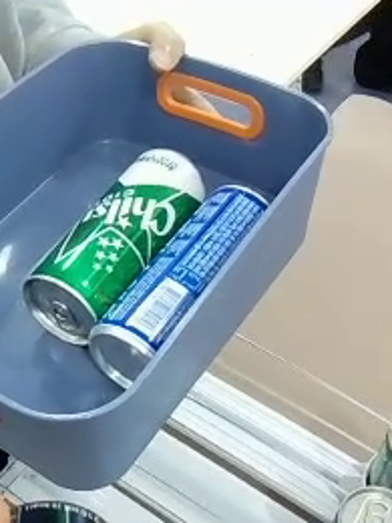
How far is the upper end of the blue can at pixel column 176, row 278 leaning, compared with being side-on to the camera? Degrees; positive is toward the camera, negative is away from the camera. -35
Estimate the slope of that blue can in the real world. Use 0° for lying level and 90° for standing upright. 0°.
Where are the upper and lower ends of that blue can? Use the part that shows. column 253, row 188 and column 100, row 369
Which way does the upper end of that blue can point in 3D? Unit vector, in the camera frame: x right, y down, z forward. x=0.52, y=-0.62, z=0.59
